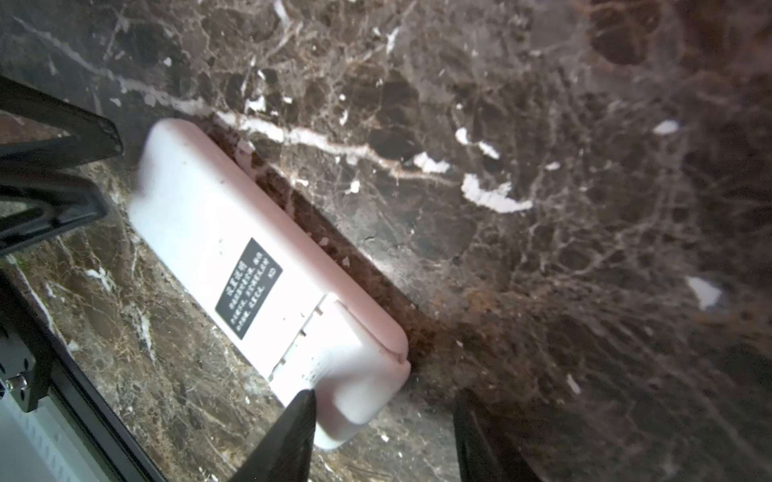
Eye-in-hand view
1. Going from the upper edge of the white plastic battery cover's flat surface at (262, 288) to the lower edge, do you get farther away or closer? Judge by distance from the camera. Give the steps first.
Normal (right, down, forward): (-0.33, 0.11, -0.94)
Result: Farther away
